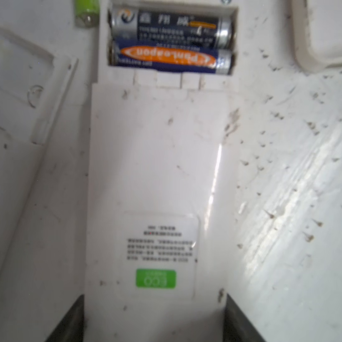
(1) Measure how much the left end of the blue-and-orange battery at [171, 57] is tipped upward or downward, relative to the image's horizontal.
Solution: upward by 6°
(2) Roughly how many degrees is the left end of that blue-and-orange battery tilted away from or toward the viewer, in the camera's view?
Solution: 0°
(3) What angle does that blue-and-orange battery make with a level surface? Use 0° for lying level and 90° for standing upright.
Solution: 6°
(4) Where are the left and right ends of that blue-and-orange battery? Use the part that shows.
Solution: [110, 51] and [231, 64]
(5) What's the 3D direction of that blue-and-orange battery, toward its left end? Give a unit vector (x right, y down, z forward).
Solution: (-0.99, -0.11, -0.06)
